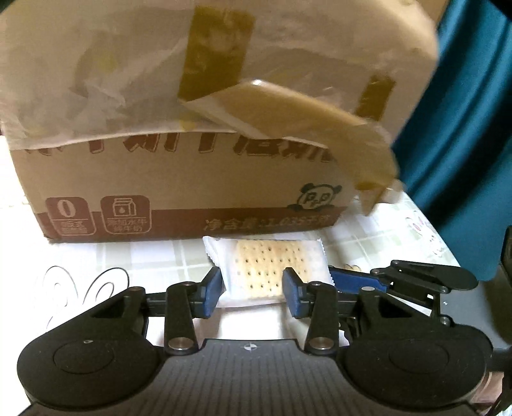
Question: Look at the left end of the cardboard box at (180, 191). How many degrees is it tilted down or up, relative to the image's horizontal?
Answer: 2° down.

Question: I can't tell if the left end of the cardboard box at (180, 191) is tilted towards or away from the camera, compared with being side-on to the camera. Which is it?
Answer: Towards the camera.

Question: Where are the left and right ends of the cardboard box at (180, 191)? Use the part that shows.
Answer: (9, 201) and (357, 192)

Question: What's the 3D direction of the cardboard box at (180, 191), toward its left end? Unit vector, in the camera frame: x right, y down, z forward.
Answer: (-0.91, 0.03, -0.41)

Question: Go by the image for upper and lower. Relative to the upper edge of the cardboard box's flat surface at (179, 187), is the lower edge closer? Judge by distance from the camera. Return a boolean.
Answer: False

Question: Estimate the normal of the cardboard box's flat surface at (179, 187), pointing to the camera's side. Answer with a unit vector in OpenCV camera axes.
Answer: (0.30, 0.74, -0.60)

